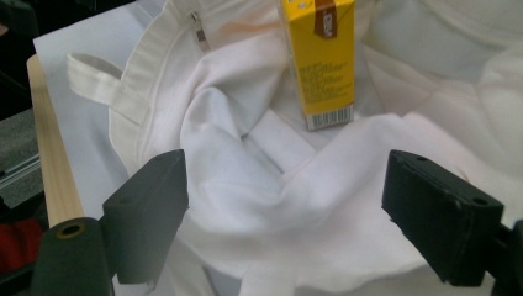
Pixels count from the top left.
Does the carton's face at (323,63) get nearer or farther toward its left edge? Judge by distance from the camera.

nearer

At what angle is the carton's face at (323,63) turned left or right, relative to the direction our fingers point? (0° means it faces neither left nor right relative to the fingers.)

right by 5°

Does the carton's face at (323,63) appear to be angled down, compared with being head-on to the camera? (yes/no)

yes

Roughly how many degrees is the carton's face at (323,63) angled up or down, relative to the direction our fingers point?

down by 32°

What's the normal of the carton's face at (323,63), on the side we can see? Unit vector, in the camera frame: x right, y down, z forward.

x=0.07, y=0.76, z=-0.65

